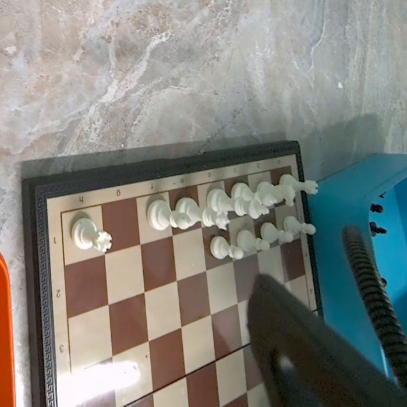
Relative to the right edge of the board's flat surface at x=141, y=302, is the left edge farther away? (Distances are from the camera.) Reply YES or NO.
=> NO
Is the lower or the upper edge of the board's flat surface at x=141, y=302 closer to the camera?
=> Upper.
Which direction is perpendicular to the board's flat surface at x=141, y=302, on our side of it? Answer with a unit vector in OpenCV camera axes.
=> (0.72, 0.09, -0.69)
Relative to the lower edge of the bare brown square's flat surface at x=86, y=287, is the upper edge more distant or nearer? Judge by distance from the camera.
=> Nearer.
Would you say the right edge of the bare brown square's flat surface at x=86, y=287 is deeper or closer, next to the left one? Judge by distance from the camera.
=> Deeper.
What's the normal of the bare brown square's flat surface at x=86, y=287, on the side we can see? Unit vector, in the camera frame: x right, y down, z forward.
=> (0.72, 0.10, -0.68)
